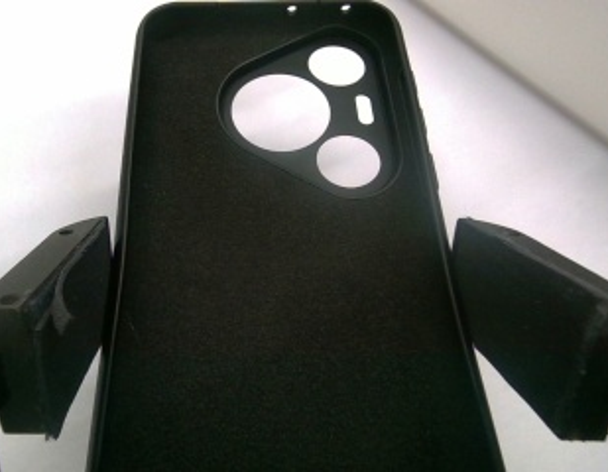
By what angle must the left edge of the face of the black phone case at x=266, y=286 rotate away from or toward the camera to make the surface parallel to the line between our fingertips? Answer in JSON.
{"turn": "toward", "degrees": 2}
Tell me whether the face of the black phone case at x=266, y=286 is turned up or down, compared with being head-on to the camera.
Up
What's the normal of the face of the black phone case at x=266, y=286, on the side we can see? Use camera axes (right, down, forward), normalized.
x=0.10, y=-0.36, z=-0.93
